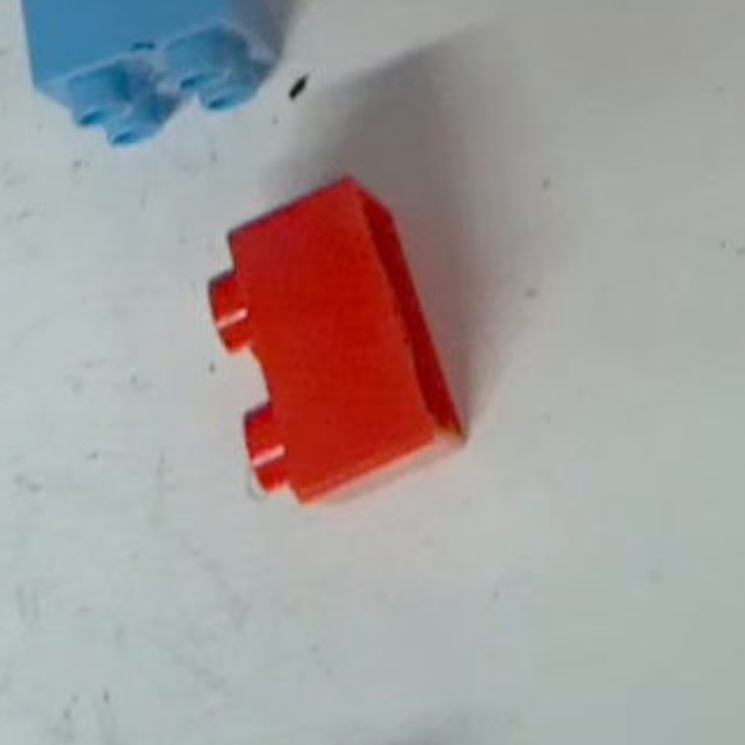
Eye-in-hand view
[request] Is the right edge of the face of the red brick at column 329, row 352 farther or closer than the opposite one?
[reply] closer
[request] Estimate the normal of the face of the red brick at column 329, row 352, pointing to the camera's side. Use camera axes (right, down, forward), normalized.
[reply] [-0.18, -0.04, -0.98]
